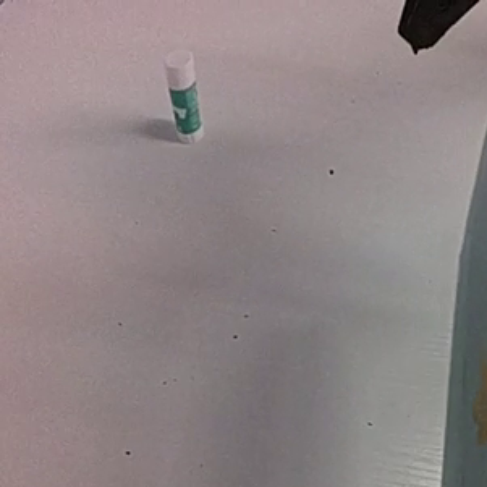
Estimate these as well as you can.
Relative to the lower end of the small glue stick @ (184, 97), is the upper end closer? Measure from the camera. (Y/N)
Y
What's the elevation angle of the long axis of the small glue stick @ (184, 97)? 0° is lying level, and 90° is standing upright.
88 deg
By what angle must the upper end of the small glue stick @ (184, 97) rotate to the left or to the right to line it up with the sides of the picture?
Turn it right by 9 deg
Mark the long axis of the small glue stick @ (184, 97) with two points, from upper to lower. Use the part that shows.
(177, 50) and (191, 143)
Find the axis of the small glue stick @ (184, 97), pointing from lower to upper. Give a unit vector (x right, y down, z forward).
(-0.09, -0.51, -0.86)
